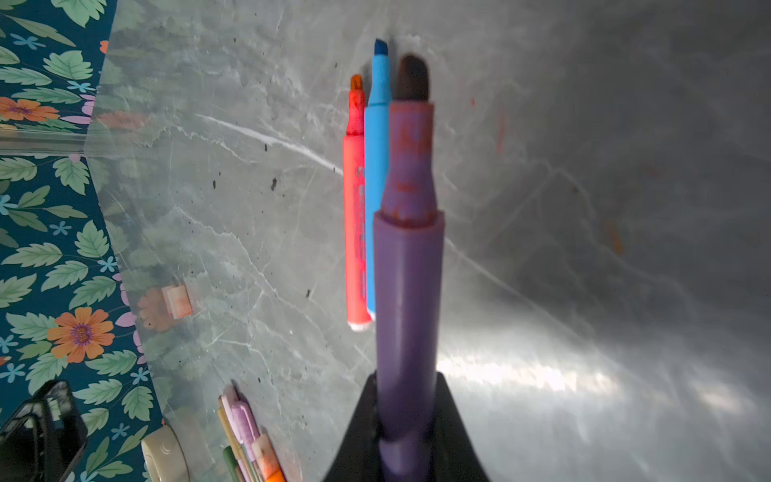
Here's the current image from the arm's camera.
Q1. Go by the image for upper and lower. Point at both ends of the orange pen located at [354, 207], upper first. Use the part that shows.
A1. [354, 74] and [356, 331]

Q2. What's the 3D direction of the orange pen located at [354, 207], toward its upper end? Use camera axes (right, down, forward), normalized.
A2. [0.01, -0.97, -0.23]

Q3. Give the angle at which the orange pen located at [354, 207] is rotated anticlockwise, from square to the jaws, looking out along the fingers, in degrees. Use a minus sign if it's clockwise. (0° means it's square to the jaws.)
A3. -2

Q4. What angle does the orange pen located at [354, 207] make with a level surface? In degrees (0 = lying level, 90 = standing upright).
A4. 2°

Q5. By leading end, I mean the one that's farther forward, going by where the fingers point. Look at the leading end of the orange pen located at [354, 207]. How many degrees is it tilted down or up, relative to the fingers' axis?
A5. up by 75°

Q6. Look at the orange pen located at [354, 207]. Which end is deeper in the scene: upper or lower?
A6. the lower end

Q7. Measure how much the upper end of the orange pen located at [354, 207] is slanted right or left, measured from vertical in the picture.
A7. 0°

